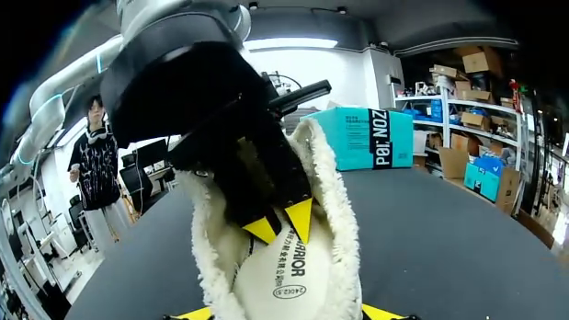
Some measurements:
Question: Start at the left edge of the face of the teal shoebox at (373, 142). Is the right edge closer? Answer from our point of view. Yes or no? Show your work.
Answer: Normal (right, down, forward): [0.14, 0.15, -0.98]
Result: No.

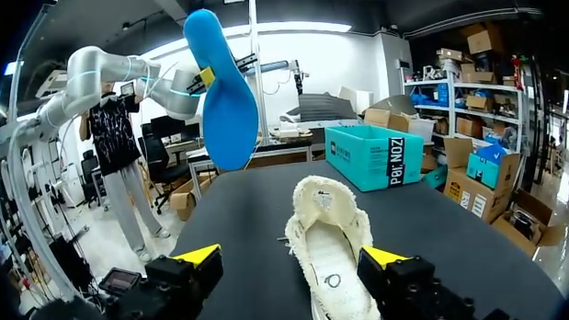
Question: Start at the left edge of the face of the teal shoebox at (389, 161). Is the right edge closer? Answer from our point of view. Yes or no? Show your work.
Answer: Normal (right, down, forward): [0.09, 0.26, -0.96]
Result: No.

